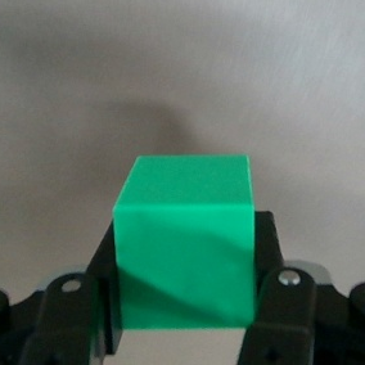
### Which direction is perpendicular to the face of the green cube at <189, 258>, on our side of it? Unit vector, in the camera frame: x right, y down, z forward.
x=-0.13, y=0.34, z=-0.93

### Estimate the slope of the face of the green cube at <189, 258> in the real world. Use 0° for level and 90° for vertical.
5°.

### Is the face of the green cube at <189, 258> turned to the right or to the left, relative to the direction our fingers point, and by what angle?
To the left by 4°.

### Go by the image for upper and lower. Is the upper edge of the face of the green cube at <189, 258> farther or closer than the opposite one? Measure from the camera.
Closer.

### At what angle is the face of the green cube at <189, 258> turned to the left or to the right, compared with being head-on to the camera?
To the left by 8°.

